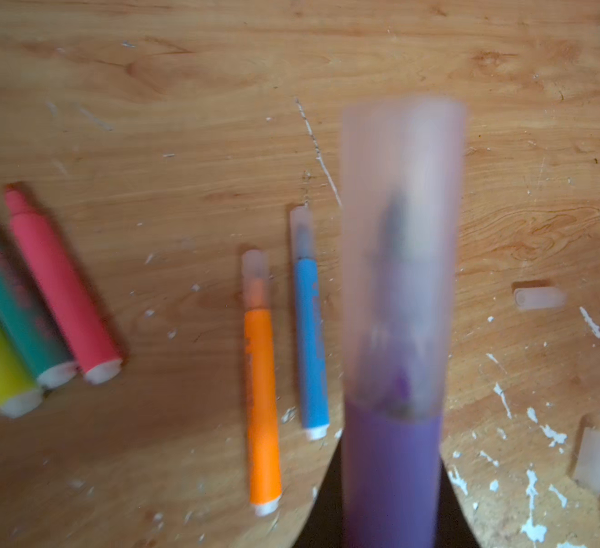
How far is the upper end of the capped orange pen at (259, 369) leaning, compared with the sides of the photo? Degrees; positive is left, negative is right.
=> 3
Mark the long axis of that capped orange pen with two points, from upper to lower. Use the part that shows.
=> (252, 249) and (268, 514)
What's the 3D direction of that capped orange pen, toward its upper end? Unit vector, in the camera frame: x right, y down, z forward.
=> [-0.10, -0.95, 0.30]
